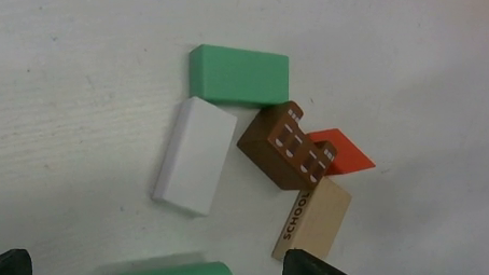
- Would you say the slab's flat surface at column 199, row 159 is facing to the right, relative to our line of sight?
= yes
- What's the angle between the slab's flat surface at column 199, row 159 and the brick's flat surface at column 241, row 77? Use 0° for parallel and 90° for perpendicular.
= 8°
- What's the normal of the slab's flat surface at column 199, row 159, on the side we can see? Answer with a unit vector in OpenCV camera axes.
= x=0.44, y=-0.08, z=-0.90
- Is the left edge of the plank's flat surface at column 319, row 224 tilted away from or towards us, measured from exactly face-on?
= towards
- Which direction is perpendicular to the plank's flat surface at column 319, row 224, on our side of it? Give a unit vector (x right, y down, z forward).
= x=0.65, y=0.07, z=-0.76
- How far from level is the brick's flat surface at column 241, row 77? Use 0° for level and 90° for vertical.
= 3°
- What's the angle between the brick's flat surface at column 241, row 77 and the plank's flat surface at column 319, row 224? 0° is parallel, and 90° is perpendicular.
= 10°
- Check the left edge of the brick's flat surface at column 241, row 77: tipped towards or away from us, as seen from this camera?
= towards
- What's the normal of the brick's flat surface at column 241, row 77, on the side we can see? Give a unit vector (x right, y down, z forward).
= x=0.56, y=-0.06, z=-0.83
